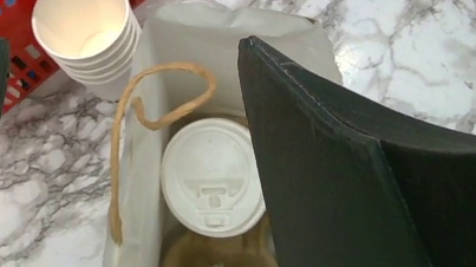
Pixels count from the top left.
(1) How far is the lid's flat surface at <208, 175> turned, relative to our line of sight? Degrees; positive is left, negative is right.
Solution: 8
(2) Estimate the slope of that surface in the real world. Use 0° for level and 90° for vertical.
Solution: 11°
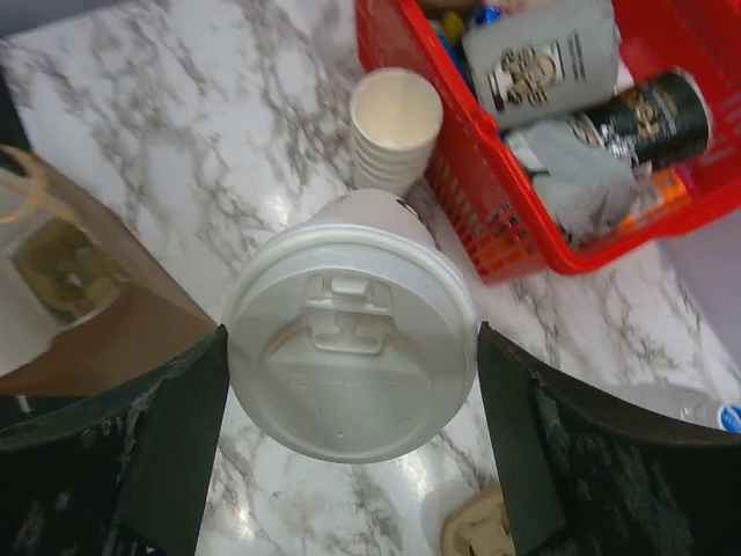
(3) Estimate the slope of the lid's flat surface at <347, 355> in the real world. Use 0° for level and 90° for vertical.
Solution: 41°
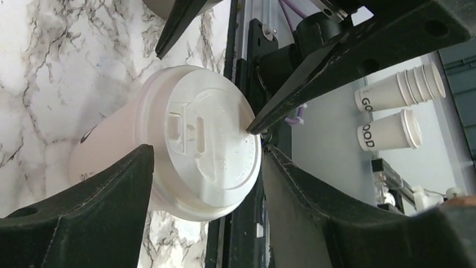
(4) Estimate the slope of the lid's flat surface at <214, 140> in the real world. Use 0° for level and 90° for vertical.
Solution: 3°
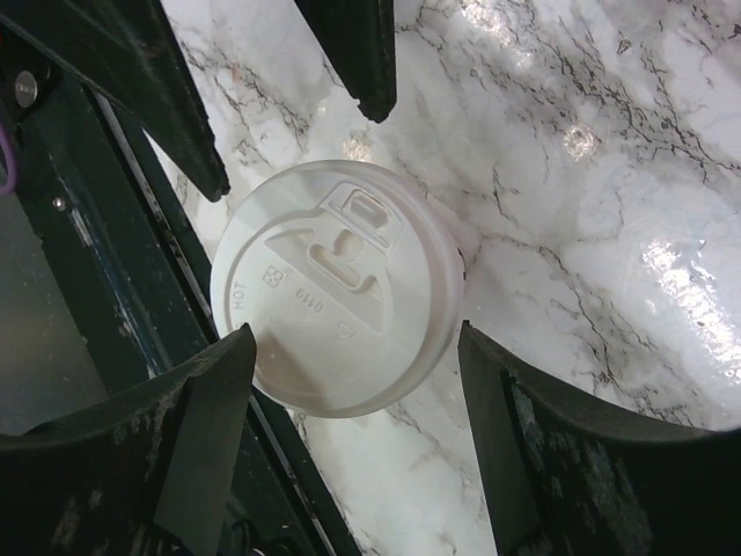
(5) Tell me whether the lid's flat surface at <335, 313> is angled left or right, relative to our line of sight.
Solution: left
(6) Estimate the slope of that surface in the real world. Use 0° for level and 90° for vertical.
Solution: 9°
